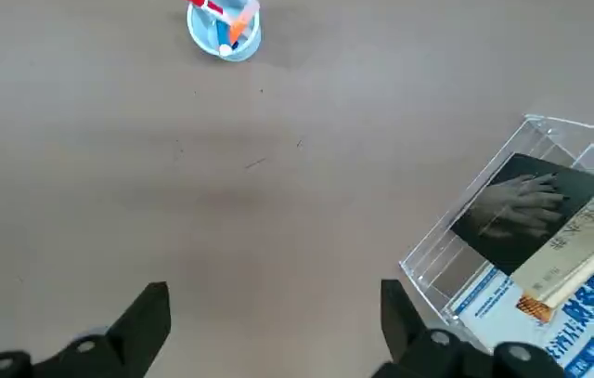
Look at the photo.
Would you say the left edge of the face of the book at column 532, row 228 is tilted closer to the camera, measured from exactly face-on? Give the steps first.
Normal (right, down, forward): [-0.75, -0.61, -0.25]
Result: no
